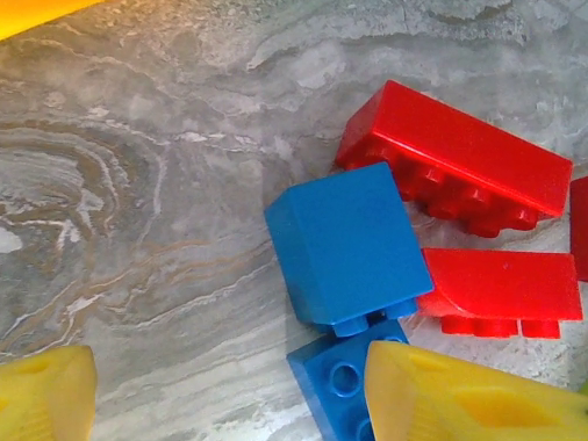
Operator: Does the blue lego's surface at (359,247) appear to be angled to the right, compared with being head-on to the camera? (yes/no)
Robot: Yes
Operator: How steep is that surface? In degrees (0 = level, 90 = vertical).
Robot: 2 deg
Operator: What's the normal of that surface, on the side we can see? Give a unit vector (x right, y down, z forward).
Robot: x=0.25, y=-0.18, z=-0.95
